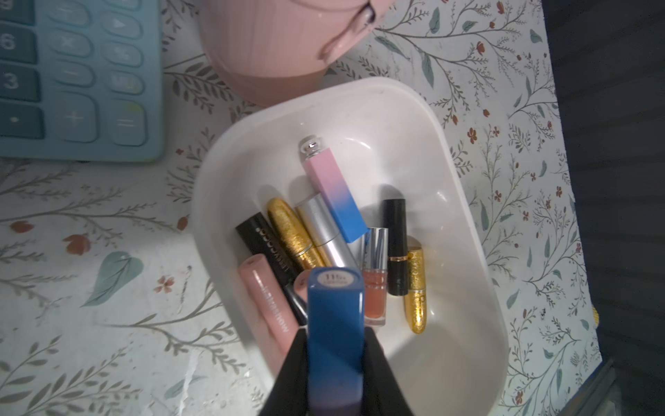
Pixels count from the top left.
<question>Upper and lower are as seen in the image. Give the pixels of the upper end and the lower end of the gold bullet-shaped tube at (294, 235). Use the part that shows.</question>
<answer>(271, 199) and (316, 272)</answer>
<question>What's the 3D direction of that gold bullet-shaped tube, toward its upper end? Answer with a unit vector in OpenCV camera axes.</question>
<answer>(-0.53, -0.84, -0.12)</answer>
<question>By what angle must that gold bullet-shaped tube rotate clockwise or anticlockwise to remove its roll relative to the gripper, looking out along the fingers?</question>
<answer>Turn it 33° clockwise.</answer>
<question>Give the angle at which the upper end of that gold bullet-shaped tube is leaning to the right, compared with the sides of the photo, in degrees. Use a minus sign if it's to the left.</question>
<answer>-32</answer>
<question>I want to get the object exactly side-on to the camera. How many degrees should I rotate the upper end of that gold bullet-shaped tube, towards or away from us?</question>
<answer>Turn it 7° away from us.</answer>
